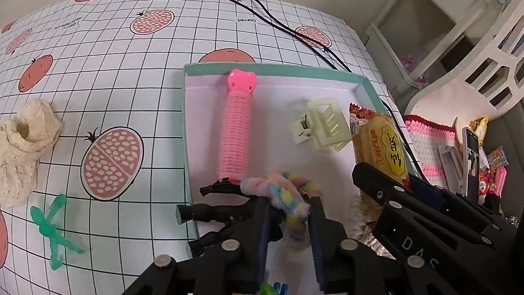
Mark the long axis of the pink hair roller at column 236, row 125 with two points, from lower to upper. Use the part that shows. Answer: column 232, row 182 and column 242, row 69
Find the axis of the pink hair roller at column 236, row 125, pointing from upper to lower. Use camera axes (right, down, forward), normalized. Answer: [-0.01, 0.90, -0.43]
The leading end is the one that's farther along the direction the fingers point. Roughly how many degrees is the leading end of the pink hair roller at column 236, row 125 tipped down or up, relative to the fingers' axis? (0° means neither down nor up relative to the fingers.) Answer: up by 49 deg
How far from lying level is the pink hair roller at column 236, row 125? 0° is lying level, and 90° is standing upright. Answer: 3 deg
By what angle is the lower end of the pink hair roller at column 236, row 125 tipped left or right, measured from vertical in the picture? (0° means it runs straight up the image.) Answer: left by 5 deg
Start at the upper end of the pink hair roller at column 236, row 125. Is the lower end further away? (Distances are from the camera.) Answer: no
